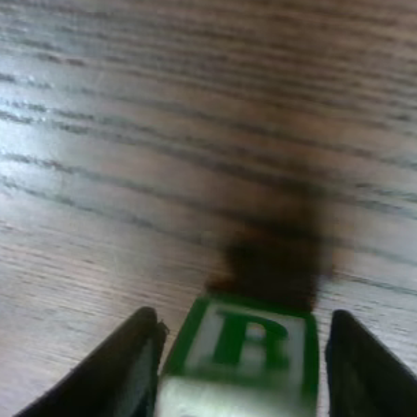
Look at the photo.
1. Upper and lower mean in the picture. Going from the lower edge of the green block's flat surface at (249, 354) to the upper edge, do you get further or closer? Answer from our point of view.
Further.
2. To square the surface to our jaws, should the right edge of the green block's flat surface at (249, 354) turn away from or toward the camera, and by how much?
Turn it toward the camera by 4°.
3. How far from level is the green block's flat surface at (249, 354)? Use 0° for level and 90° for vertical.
78°.
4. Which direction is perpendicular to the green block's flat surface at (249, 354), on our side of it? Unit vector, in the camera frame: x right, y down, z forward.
(0.04, -0.87, -0.49)
